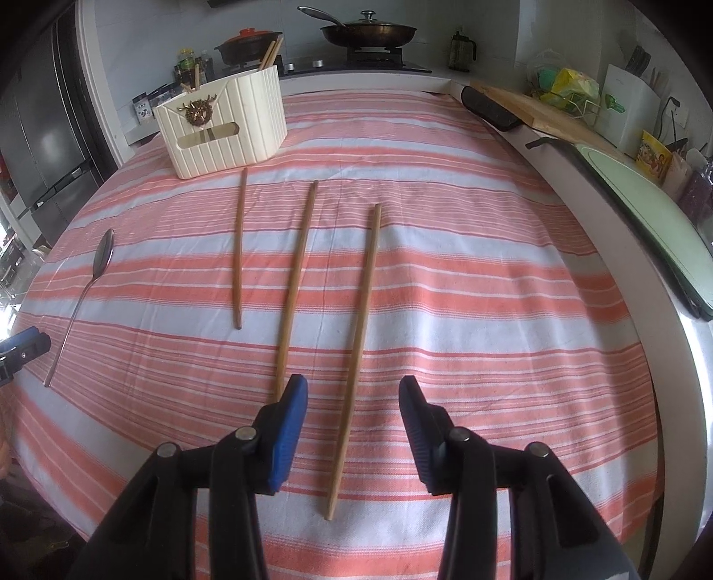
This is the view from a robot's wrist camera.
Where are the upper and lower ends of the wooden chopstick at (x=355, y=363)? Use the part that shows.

(x=379, y=203) and (x=328, y=520)

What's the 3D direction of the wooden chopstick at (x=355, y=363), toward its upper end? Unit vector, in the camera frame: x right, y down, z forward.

(0.14, -0.78, 0.61)

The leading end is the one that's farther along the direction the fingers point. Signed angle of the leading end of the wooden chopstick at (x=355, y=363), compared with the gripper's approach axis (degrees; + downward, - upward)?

-41

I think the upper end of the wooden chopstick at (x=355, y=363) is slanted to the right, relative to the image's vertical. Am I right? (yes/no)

yes

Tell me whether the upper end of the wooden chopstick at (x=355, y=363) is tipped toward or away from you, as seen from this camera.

away

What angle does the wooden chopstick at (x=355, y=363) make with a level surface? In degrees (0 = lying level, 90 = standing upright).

2 degrees

